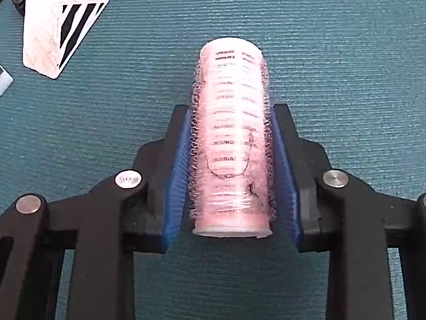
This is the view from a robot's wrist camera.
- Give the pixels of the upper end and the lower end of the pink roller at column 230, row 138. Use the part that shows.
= column 230, row 37 and column 229, row 238
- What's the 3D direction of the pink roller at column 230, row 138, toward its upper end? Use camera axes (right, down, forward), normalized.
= x=0.03, y=-0.95, z=0.30
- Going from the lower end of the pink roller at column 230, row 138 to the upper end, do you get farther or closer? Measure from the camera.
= farther
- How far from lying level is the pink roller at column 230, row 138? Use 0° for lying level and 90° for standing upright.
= 0°
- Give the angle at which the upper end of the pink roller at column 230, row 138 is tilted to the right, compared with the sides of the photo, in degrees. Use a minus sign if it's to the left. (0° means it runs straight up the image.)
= 0
